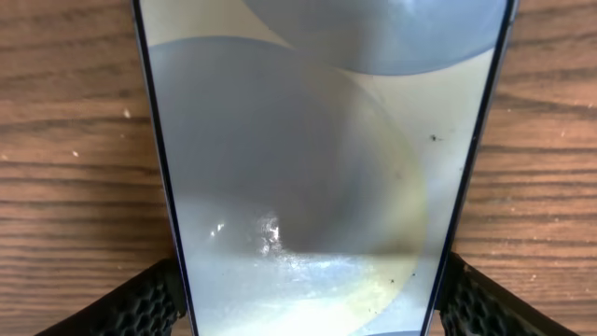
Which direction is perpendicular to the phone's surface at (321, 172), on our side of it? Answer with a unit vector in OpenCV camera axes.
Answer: [0.00, 0.39, -0.92]
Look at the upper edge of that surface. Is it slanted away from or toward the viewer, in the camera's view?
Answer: toward
